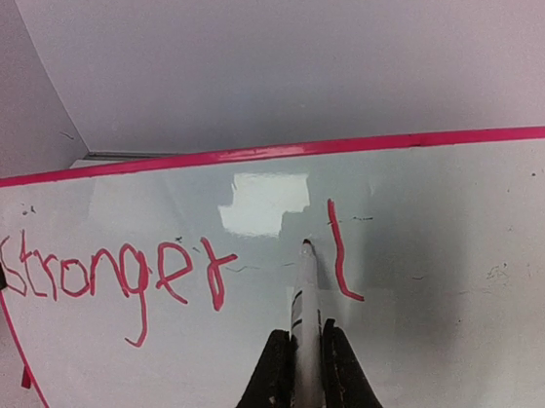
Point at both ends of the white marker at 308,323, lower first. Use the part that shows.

307,407 and 308,240

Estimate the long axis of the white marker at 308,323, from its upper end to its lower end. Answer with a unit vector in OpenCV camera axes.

x=-0.10, y=0.27, z=-0.96

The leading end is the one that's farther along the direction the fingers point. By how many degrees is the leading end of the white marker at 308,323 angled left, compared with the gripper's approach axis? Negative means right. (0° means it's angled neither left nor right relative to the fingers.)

-1

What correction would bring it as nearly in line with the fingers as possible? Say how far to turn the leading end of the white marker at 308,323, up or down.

Turn it 16° up.

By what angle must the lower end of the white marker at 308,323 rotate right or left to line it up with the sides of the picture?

0°.

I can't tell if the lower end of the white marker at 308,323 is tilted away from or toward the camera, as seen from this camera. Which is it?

Toward the camera.

